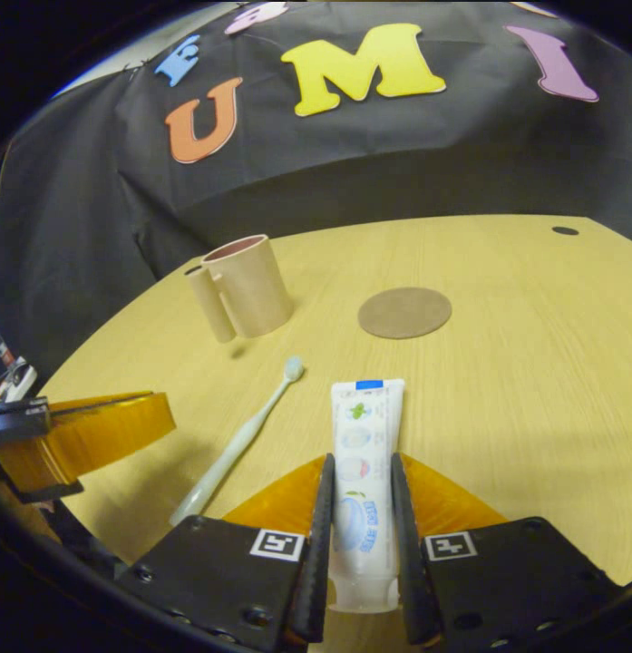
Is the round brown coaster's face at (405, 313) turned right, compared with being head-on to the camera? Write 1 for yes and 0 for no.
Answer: 0
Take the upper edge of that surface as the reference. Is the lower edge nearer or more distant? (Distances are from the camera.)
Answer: nearer
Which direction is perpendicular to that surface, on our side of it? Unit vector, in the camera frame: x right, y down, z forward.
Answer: (-0.30, -0.80, -0.52)
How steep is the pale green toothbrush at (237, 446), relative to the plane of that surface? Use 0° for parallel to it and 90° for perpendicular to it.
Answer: 1°
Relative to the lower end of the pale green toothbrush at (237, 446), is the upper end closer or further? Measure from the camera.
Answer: further
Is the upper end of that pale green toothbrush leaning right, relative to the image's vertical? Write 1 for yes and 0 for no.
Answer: 1
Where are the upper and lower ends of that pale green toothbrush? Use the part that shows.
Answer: (305, 362) and (177, 528)
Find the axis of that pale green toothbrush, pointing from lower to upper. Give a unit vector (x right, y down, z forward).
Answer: (0.49, -0.59, 0.64)
